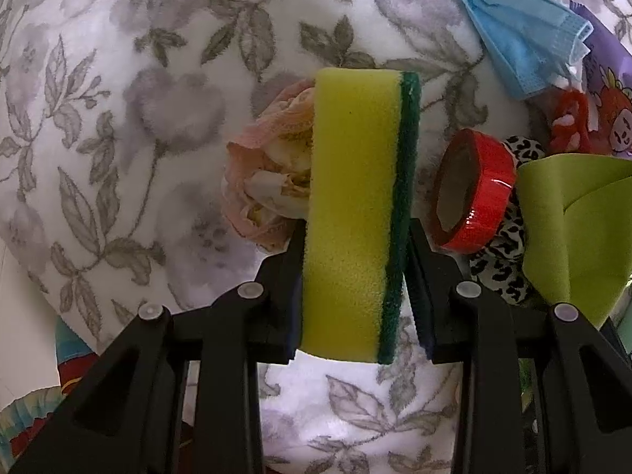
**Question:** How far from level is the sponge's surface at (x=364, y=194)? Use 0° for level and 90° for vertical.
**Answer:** 12 deg.

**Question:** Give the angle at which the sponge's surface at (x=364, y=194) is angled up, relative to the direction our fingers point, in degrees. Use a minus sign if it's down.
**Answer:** 19

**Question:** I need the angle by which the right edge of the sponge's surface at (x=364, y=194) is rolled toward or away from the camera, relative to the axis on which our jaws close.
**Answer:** 7 deg toward the camera.

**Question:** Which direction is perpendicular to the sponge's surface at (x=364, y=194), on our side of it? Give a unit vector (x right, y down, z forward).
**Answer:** x=-0.22, y=0.22, z=-0.95

